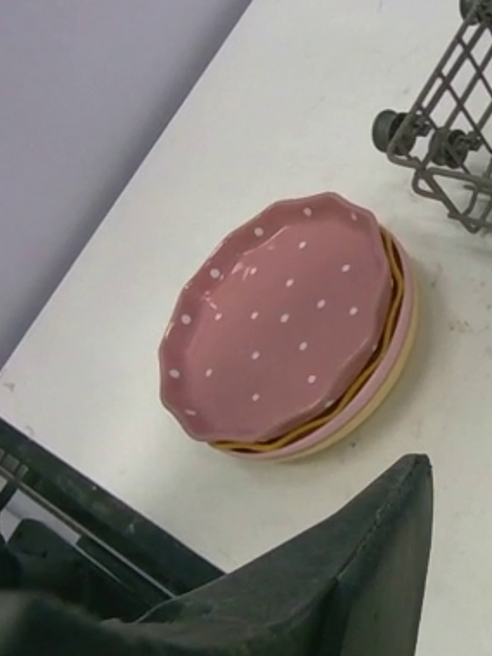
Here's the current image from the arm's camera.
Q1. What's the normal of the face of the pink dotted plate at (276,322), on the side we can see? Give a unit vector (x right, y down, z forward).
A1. [-0.66, -0.46, -0.60]

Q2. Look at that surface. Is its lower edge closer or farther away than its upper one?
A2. closer

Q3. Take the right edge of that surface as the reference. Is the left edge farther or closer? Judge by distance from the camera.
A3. farther

